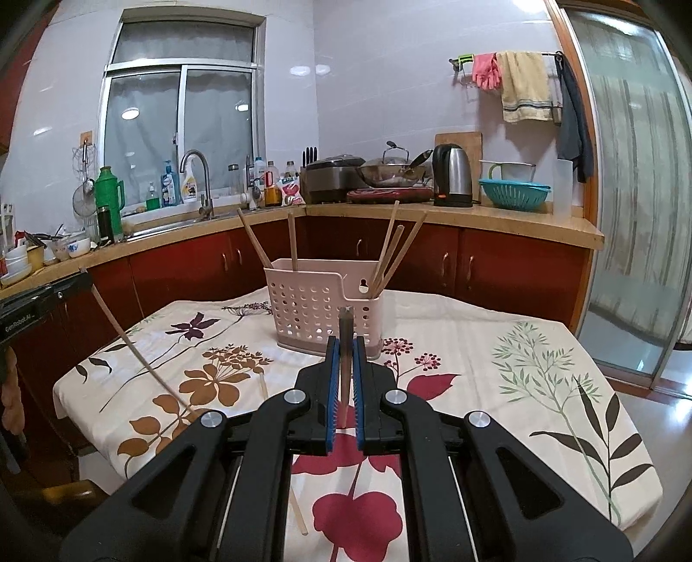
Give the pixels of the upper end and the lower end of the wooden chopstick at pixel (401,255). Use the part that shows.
(426,211) and (374,298)
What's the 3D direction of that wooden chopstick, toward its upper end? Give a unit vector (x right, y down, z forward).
x=0.44, y=-0.81, z=-0.38
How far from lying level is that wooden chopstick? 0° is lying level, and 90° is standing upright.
60°.
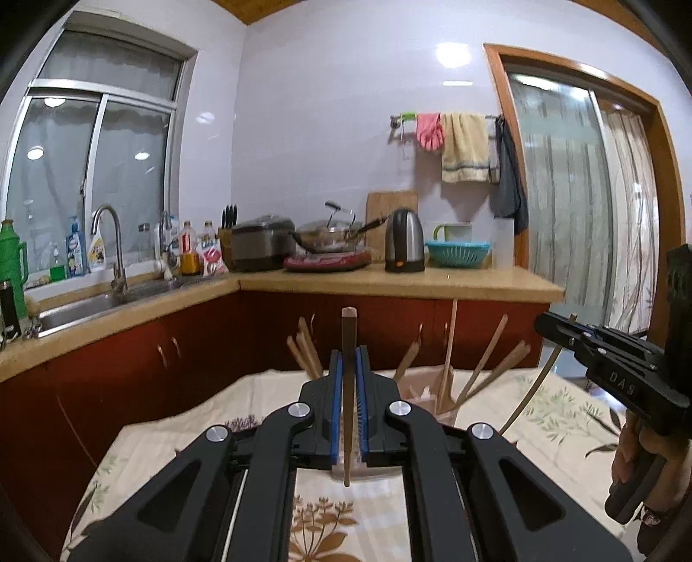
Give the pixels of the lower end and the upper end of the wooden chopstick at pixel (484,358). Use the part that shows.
(458,401) and (507,314)
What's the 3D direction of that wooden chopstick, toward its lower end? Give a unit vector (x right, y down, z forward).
x=-0.50, y=0.87, z=-0.03
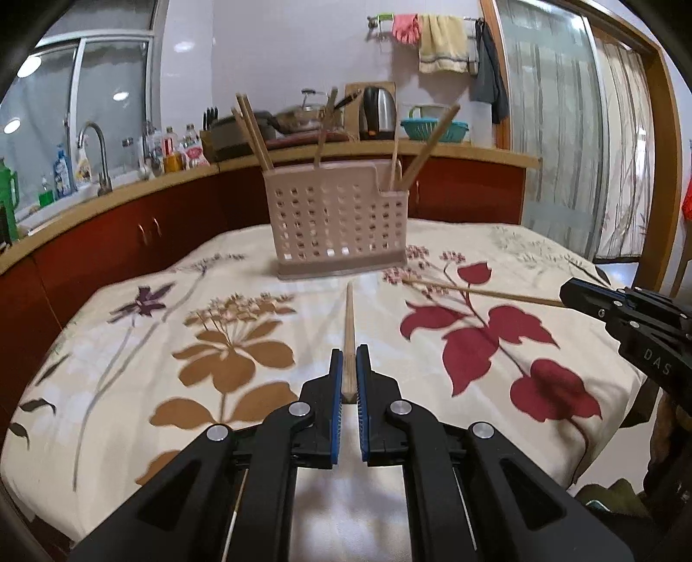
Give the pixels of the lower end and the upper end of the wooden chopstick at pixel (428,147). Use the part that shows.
(399,192) and (457,103)
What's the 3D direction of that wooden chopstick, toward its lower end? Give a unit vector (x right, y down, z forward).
x=-0.33, y=0.51, z=0.79
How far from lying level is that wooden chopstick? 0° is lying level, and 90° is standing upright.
54°.
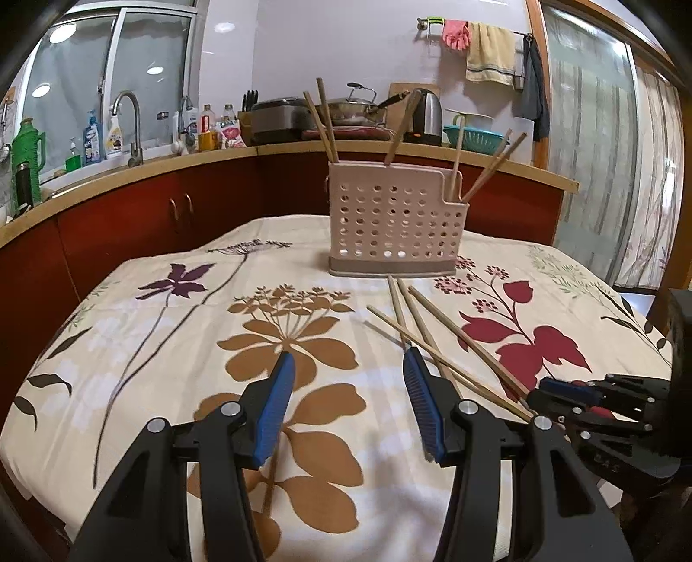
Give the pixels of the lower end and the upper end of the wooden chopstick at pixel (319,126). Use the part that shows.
(333,162) and (305,90)
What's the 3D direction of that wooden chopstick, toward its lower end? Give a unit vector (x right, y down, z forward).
x=0.32, y=0.79, z=0.52
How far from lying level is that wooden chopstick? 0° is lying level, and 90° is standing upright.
70°.
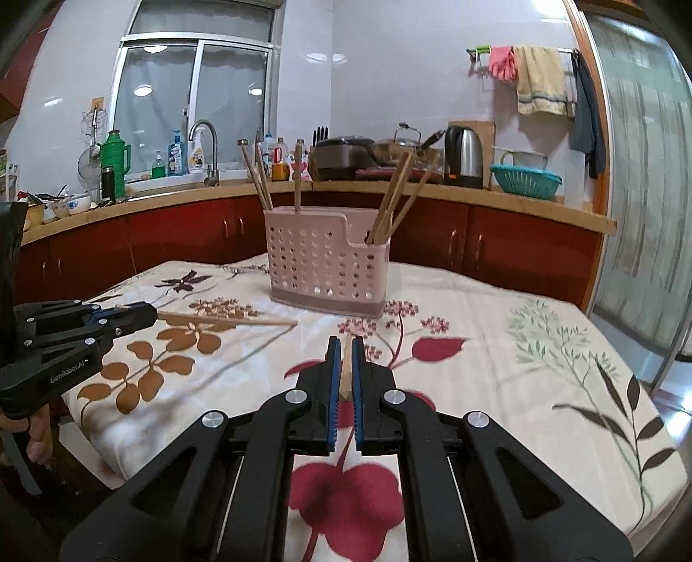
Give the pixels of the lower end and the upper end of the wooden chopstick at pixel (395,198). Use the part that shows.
(376,244) and (413,153)
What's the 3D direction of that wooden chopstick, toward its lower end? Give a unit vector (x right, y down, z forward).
x=-0.17, y=0.53, z=0.83
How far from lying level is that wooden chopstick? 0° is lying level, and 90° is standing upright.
53°.
